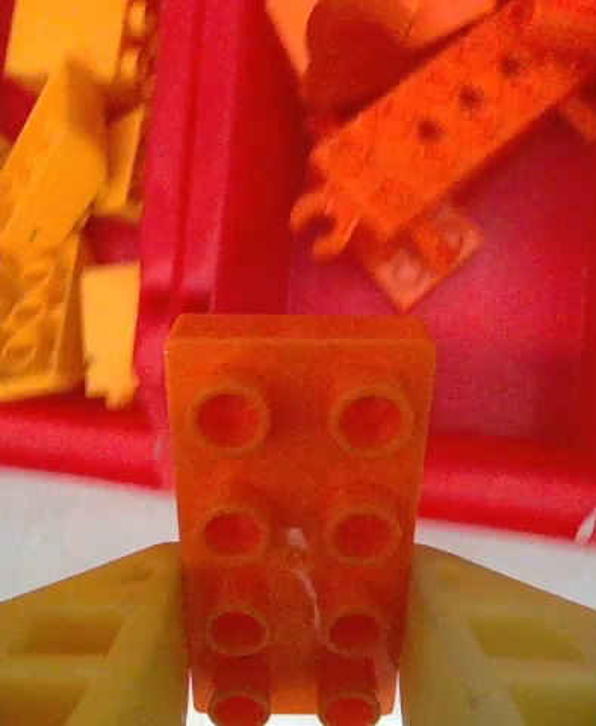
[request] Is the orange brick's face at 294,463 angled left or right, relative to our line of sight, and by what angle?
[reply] 0°
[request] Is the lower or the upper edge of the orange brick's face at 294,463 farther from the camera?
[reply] The lower edge
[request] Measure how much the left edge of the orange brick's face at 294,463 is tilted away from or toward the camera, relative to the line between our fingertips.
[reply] 0°
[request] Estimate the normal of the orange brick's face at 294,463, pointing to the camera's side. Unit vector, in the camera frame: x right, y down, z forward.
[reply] x=0.00, y=0.38, z=-0.92
